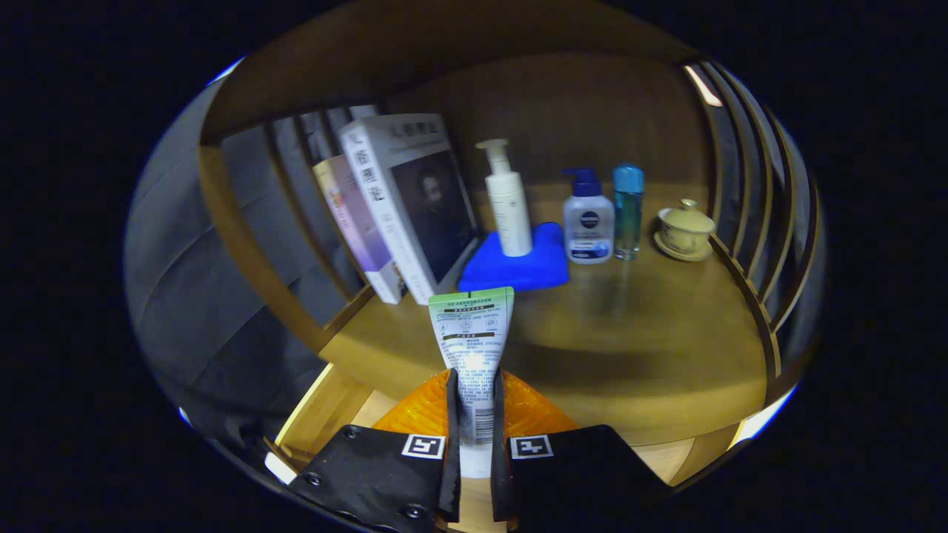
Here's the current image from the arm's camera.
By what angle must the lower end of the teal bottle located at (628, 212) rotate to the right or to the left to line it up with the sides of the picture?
Turn it 1 deg right
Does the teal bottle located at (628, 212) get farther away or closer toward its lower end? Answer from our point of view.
Farther away
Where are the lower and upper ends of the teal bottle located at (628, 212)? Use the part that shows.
(624, 260) and (626, 164)
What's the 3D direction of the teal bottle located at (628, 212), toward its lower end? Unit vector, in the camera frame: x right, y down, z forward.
[0.29, 0.78, 0.56]
